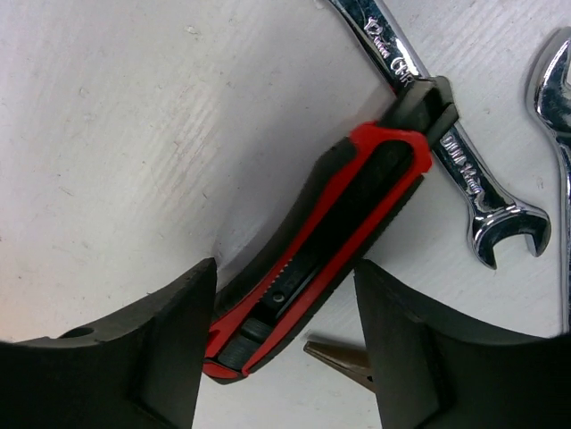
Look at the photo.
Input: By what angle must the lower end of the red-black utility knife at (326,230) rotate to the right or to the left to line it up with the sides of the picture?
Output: Turn it right by 39 deg
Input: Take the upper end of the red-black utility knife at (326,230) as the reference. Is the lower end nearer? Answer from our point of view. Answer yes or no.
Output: No
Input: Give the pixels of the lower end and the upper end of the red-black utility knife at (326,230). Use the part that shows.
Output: (208,375) and (446,79)
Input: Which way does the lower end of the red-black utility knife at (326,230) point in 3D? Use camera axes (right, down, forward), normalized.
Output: x=-0.55, y=0.75, z=0.37
